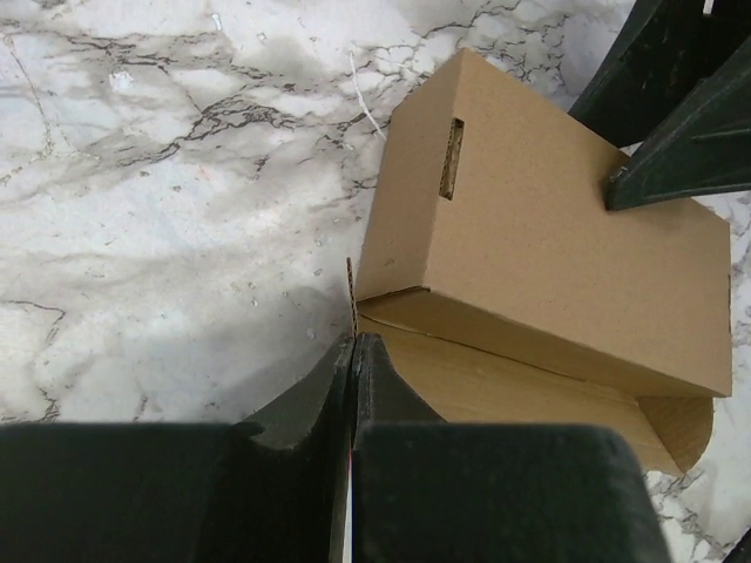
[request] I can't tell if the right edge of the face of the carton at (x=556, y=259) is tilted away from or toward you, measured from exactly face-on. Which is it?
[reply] Away
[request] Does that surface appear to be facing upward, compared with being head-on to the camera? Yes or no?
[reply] Yes
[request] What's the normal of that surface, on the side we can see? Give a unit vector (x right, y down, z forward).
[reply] x=0.46, y=-0.15, z=-0.87
